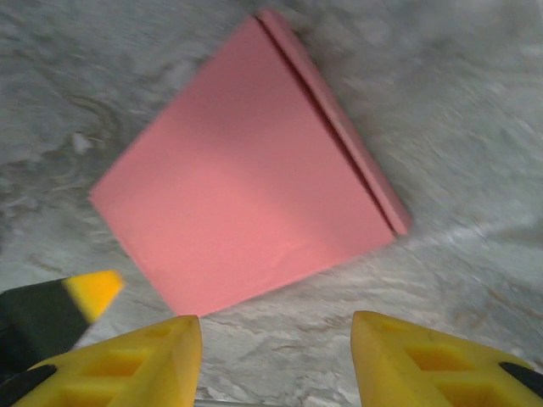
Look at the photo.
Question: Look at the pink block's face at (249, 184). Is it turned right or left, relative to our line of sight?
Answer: left

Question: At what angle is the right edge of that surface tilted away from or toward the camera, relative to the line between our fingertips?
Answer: toward the camera by 24 degrees

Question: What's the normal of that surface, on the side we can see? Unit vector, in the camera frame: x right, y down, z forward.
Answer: (-0.41, 0.35, -0.84)

